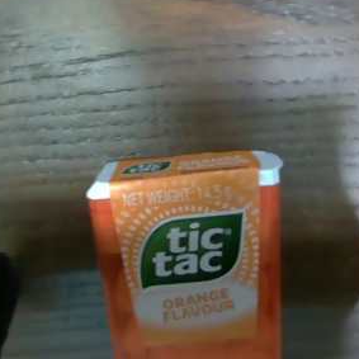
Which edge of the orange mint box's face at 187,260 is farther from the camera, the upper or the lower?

The lower edge

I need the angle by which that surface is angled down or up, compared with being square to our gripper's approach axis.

Up by 14 degrees

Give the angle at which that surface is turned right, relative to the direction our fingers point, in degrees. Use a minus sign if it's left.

4

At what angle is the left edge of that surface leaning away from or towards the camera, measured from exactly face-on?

Towards the camera by 1 degree

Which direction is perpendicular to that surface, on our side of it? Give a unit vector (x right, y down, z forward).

x=0.00, y=0.33, z=-0.95

